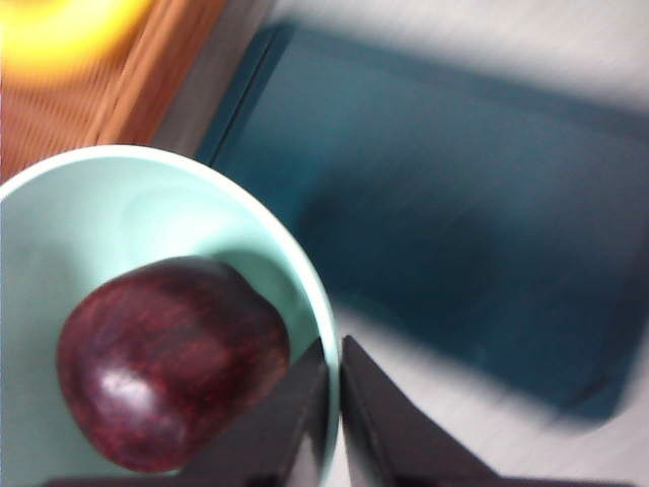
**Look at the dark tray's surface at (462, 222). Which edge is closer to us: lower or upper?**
lower

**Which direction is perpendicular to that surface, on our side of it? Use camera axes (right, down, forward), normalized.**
(-0.24, -0.20, -0.95)

